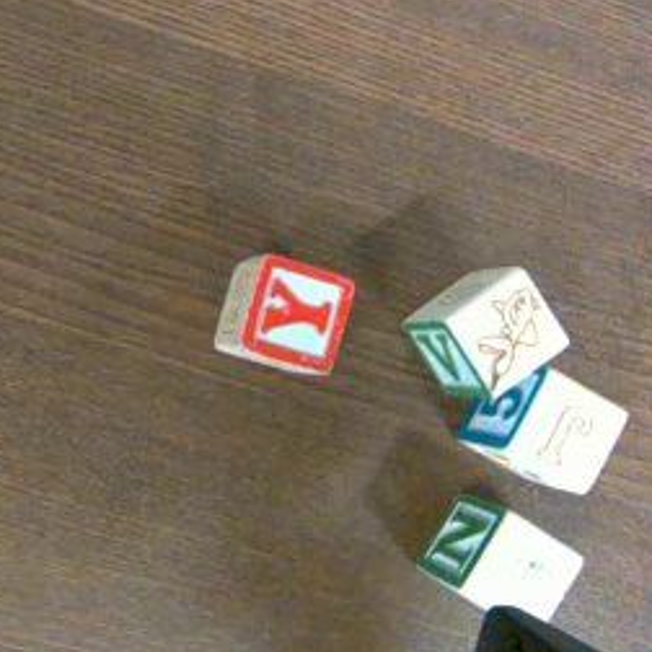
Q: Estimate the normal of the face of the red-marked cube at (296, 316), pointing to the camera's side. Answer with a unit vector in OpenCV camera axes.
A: (0.39, 0.00, -0.92)
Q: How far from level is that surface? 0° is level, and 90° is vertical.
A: 2°
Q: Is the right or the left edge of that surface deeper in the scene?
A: right
